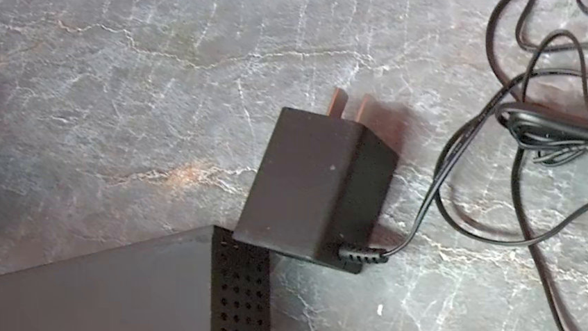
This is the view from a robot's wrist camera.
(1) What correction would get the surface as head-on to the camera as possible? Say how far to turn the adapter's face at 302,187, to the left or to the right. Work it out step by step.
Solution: Normal (right, down, forward): [-0.59, -0.38, -0.71]
Result: Turn it right by 39 degrees.
